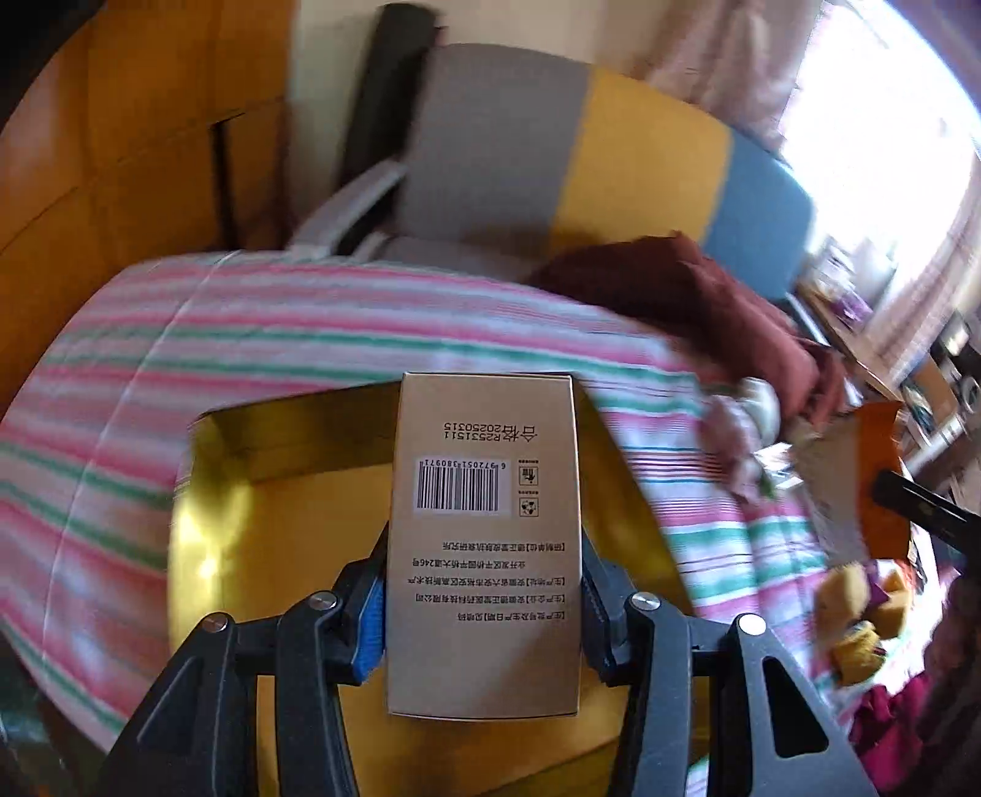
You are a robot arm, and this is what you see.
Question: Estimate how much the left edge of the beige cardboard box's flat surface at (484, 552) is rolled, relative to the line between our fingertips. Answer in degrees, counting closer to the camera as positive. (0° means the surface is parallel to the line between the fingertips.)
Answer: -2

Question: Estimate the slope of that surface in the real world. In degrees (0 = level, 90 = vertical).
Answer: 21 degrees

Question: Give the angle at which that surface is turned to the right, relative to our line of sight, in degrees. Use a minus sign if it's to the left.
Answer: -1

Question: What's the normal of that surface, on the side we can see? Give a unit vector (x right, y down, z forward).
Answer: x=-0.01, y=-0.39, z=-0.92

